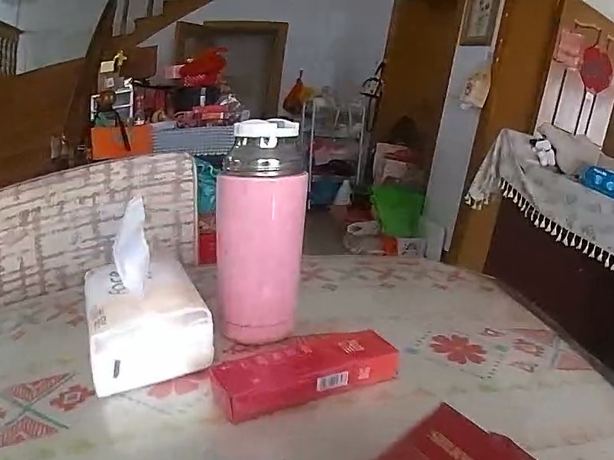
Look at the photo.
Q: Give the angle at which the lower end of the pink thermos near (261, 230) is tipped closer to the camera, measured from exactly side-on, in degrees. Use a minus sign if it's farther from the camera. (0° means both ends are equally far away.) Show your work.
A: Ends: lower (257, 345); upper (269, 118)
Axis, upper to lower (right, down, forward): x=-0.07, y=0.98, z=0.20
Result: -12
